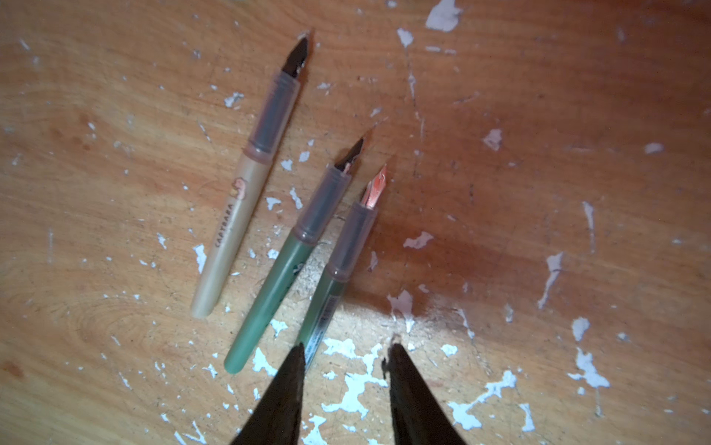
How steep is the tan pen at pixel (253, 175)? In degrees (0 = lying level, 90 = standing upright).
1°
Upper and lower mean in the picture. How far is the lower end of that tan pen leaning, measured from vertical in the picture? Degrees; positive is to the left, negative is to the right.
21
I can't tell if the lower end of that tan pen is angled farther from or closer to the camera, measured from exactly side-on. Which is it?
farther from the camera
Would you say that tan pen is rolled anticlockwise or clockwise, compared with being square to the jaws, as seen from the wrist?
clockwise
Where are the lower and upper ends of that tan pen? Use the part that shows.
(198, 318) and (307, 33)
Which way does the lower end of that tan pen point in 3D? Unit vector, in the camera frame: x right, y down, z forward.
[-0.48, 0.82, 0.30]
